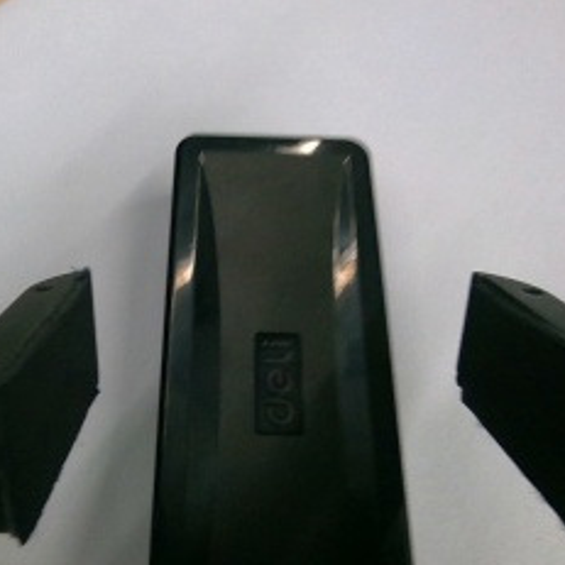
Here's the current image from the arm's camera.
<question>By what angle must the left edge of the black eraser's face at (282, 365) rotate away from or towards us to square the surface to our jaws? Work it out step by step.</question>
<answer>Normal (right, down, forward): (0.11, -0.36, -0.93)
Line between the fingertips: (1.00, 0.00, 0.09)
Result: turn it away from us by 2 degrees</answer>
